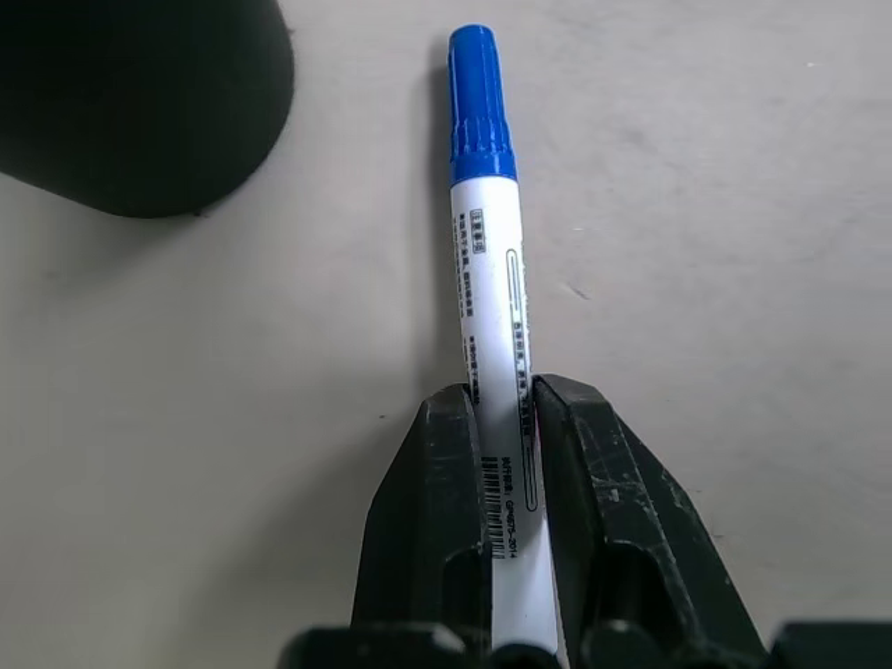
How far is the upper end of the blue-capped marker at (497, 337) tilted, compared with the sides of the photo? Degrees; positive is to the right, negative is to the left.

-5

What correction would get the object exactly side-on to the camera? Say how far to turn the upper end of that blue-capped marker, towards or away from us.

turn it towards us by 3°

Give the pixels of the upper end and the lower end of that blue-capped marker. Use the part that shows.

(468, 25) and (526, 652)

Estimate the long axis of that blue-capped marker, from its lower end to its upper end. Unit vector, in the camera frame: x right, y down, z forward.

x=-0.09, y=-1.00, z=0.05

